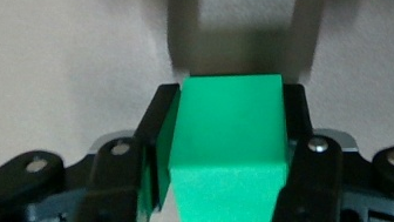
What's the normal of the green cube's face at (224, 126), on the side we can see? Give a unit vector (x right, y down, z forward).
[-0.07, -0.72, -0.69]

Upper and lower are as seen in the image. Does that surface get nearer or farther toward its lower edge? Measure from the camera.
Nearer.

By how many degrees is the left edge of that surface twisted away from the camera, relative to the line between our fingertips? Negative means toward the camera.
-1

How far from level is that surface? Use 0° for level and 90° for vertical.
89 degrees.

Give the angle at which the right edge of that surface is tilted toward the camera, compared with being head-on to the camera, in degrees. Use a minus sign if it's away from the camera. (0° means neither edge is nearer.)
3

